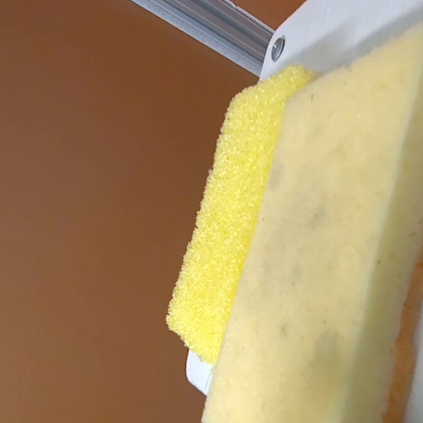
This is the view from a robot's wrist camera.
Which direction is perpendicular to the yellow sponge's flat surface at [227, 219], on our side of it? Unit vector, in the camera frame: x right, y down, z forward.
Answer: (-0.89, -0.28, -0.36)
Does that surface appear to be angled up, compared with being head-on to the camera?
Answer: Yep.
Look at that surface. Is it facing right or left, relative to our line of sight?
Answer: Left.
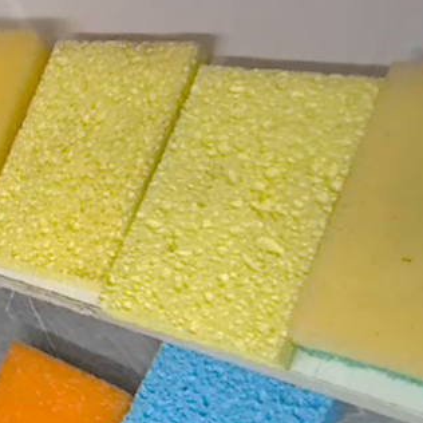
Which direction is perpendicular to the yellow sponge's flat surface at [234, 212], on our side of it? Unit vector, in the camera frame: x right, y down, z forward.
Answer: (-0.27, -0.46, -0.85)
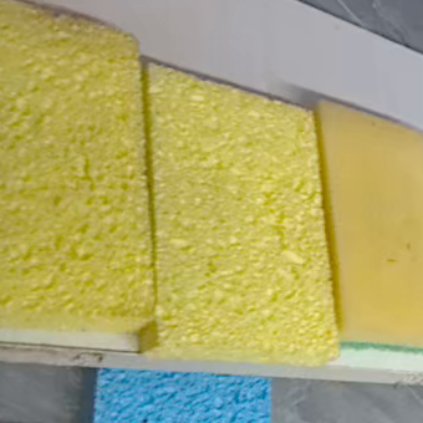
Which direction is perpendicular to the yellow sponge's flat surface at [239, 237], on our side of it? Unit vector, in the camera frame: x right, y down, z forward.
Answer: (0.43, -0.43, -0.80)
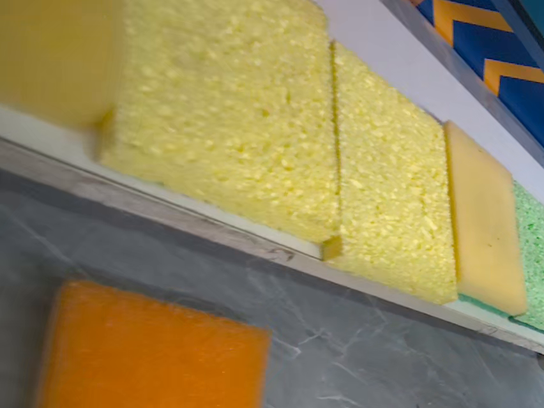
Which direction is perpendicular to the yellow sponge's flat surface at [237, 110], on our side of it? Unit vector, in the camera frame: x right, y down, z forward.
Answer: (0.50, -0.42, -0.76)
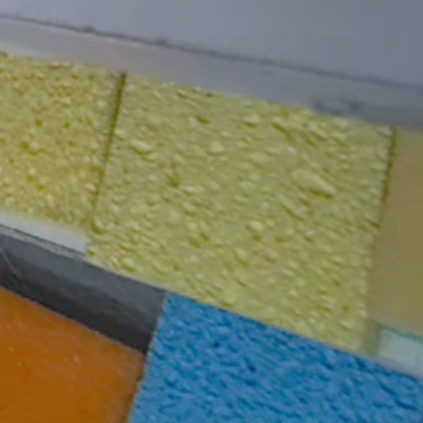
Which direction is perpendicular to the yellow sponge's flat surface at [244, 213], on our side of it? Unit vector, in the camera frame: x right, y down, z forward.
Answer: (-0.27, -0.22, -0.94)
